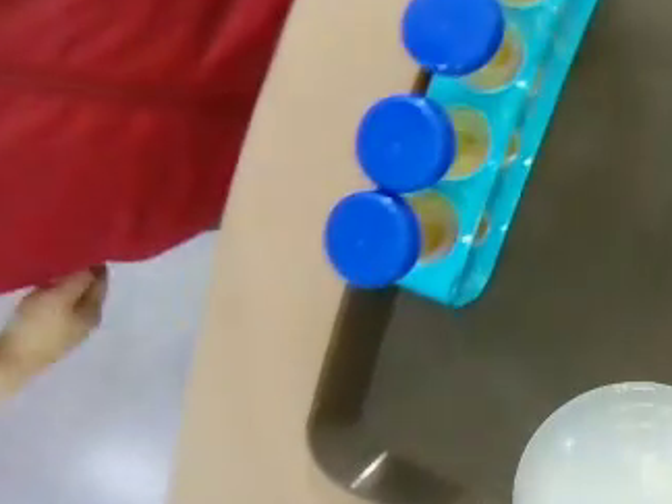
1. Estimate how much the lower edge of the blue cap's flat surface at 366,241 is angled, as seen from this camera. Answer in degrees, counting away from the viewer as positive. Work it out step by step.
Normal (right, down, forward): x=-0.40, y=0.13, z=-0.91
Result: 7
